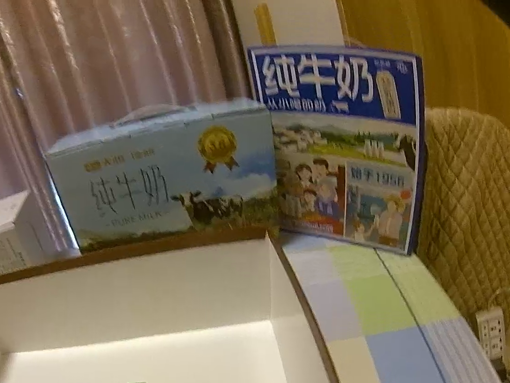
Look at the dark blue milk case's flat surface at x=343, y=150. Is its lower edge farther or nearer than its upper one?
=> farther
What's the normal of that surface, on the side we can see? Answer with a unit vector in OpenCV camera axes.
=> x=-0.35, y=0.37, z=-0.86
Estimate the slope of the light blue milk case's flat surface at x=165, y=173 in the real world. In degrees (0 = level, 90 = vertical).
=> 89°
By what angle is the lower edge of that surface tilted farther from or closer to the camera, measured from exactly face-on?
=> farther by 17°
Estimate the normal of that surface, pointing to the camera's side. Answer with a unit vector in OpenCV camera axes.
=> x=0.29, y=0.35, z=-0.89
